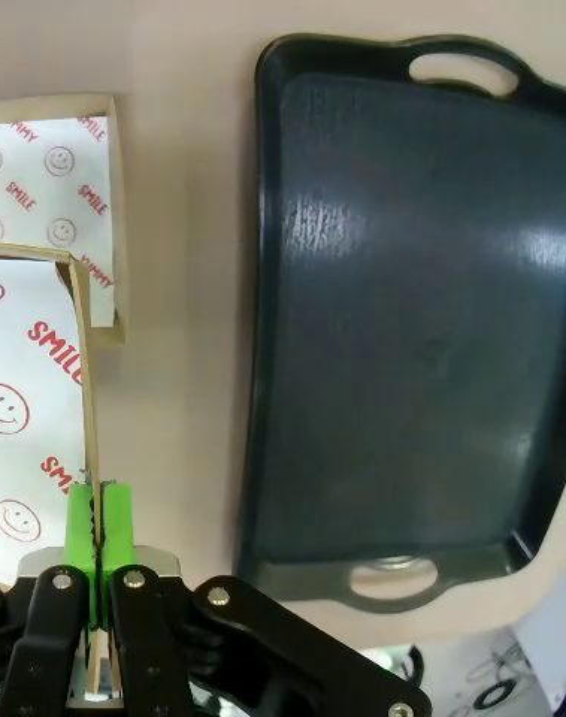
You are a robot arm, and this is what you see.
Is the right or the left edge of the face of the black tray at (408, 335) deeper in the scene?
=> The right edge
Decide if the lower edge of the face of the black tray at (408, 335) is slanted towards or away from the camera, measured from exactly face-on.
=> Away from the camera
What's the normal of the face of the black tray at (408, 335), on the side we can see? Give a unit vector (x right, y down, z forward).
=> [0.21, 0.34, -0.91]
